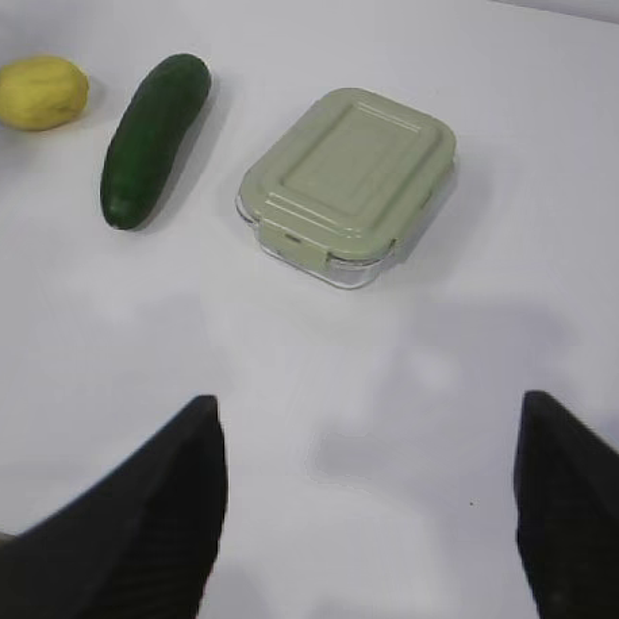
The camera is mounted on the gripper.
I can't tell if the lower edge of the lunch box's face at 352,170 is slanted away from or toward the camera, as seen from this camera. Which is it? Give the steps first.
Normal (right, down, forward): [0.04, -0.56, -0.83]
Result: toward the camera
